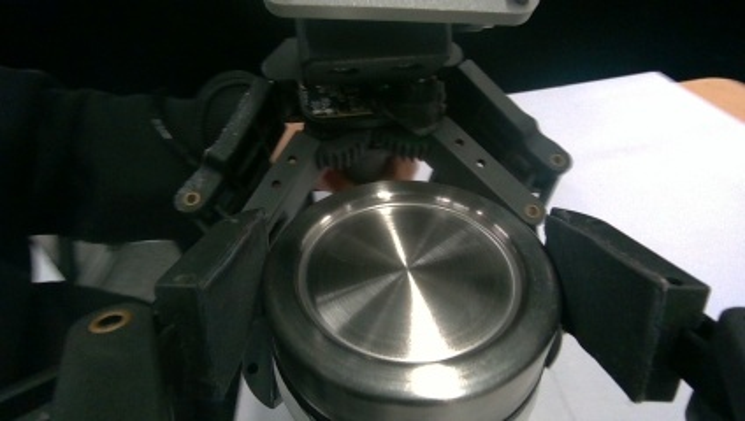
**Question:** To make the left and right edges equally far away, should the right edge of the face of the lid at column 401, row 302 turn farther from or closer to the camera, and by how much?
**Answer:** Turn it 4° closer to the camera

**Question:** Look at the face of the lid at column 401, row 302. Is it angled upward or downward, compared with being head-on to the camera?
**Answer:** Upward

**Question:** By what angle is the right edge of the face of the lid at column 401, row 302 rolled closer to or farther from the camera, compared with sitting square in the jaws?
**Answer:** 0°

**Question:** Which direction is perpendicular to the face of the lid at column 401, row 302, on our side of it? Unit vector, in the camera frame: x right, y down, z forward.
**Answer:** [0.00, -0.68, -0.73]

